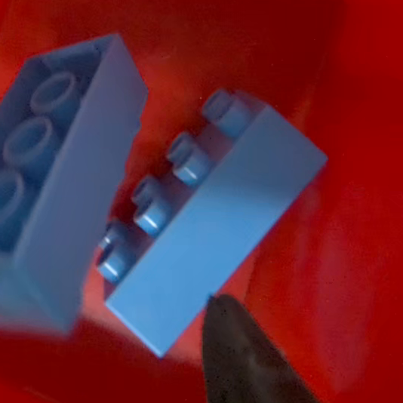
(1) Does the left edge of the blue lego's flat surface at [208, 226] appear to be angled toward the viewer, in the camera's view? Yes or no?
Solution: yes
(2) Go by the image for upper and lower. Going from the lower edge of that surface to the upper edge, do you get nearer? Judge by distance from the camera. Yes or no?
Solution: yes
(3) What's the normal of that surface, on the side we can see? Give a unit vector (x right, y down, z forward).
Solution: [0.18, 0.31, -0.93]
